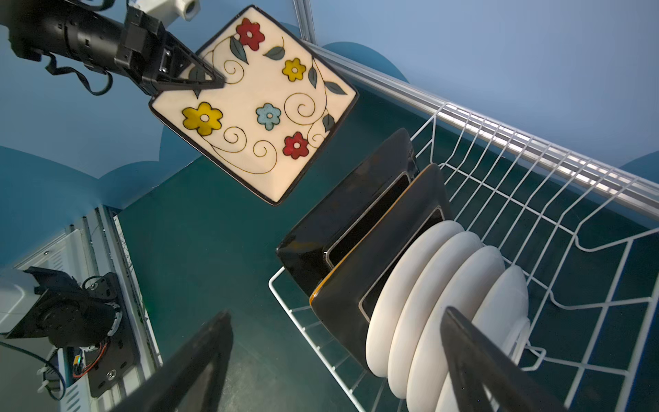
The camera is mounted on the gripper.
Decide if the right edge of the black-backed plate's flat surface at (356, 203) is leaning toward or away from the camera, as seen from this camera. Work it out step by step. Normal (right, down, forward): x=0.38, y=0.05, z=-0.93
Result: away from the camera
